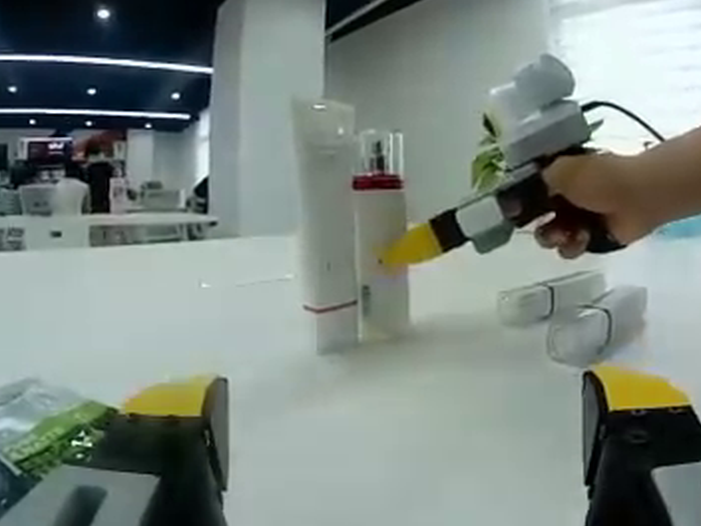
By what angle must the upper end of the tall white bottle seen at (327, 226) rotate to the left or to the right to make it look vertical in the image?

Turn it right by 3°.

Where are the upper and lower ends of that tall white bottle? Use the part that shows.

(323, 99) and (335, 353)

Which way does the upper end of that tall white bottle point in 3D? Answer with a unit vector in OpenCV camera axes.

x=-0.05, y=-0.99, z=-0.17

